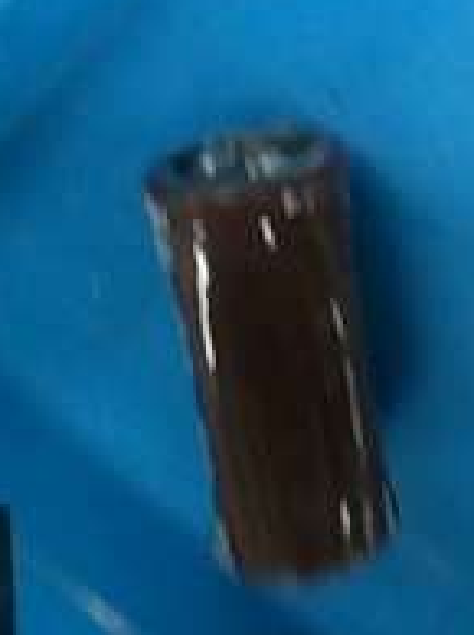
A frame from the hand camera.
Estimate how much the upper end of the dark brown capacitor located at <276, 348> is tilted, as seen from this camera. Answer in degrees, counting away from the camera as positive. -22
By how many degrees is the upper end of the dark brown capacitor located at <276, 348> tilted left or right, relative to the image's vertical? 11° left
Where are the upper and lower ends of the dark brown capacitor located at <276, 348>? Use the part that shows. <236, 134> and <319, 573>
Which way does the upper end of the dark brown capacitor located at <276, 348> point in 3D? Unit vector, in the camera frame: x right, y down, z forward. (-0.19, -0.93, -0.33)
